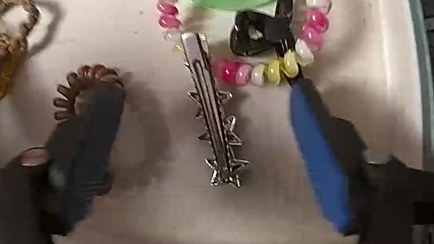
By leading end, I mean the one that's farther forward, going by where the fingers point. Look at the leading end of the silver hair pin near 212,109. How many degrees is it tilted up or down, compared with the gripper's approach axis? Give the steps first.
Ends: upper 191,31; lower 234,187
Axis, lower to upper (right, down, forward): (-0.26, -0.96, -0.10)
Fingers: (-0.04, -0.57, 0.82)
Result: 61° up.

